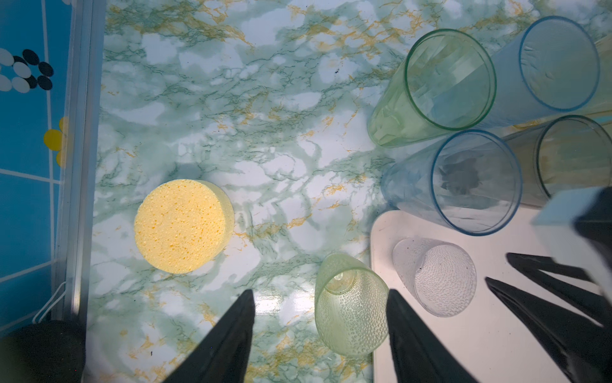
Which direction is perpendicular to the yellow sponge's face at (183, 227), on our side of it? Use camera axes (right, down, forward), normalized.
(0.05, 0.00, -1.00)

